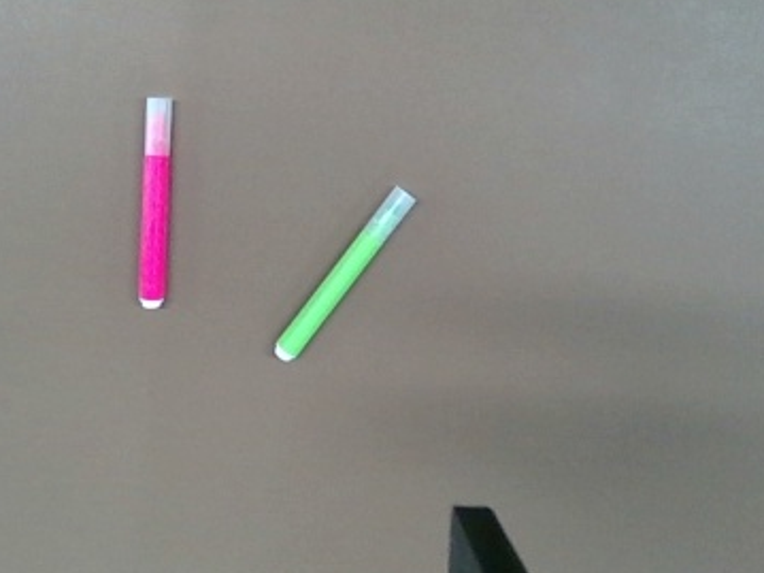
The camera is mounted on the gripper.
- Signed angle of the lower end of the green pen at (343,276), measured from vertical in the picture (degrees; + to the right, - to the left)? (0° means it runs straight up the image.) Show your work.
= Ends: lower (279,358); upper (407,193)
Result: -38
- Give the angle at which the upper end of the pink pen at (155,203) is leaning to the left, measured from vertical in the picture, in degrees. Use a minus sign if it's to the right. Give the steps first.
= Ends: upper (159,98); lower (152,307)
Result: -2
